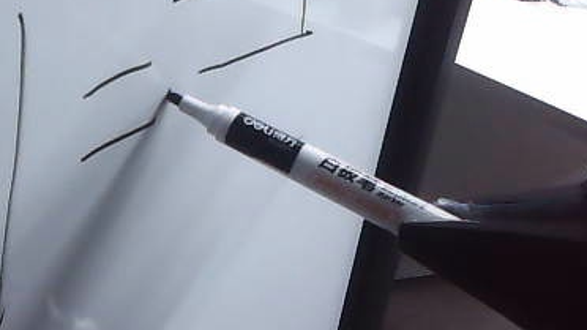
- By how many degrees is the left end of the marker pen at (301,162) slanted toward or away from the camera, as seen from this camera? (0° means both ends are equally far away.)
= away by 12 degrees
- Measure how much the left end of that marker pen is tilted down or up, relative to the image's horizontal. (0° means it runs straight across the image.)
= up by 27 degrees
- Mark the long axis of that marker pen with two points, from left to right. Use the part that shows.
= (168,93) and (448,238)
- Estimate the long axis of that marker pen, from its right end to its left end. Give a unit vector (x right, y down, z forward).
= x=-0.87, y=-0.45, z=0.20
